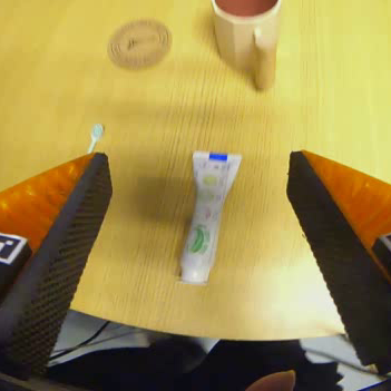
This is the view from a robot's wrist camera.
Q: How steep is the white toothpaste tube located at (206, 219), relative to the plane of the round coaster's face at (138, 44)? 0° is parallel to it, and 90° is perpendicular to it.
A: 6 degrees
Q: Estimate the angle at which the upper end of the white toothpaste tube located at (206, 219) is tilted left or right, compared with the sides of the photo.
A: right by 11 degrees
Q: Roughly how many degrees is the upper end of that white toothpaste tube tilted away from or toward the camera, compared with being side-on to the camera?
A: away by 10 degrees
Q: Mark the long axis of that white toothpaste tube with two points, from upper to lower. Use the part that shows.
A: (218, 152) and (191, 284)
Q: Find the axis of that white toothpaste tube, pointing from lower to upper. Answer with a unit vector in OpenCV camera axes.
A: x=0.16, y=-0.96, z=0.24
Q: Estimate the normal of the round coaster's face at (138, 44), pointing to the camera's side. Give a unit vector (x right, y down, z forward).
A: x=-0.15, y=-0.16, z=-0.98
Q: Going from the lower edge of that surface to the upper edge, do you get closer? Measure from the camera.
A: no
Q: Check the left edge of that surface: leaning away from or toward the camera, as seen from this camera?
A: away
